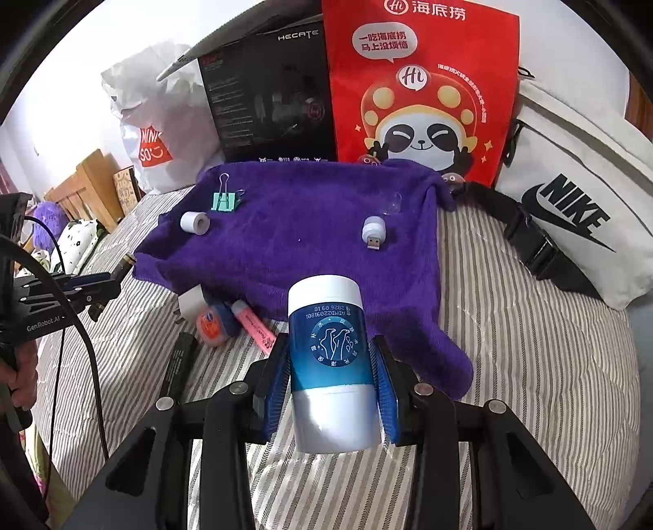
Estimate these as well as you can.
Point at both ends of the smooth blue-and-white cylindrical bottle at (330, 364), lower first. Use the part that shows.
(334, 453) and (326, 275)
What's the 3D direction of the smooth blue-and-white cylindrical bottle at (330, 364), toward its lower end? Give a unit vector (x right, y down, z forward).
[0.04, 0.87, -0.50]
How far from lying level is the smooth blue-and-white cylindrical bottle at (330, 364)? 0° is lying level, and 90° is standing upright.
11°
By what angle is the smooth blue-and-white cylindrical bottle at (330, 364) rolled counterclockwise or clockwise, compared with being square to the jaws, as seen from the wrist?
counterclockwise by 4°
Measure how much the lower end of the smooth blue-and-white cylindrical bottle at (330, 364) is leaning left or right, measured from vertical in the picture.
right by 3°
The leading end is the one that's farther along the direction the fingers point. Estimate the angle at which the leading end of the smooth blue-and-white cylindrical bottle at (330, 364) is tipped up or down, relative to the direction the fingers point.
up by 48°
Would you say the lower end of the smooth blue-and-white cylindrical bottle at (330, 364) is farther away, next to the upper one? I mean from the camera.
no
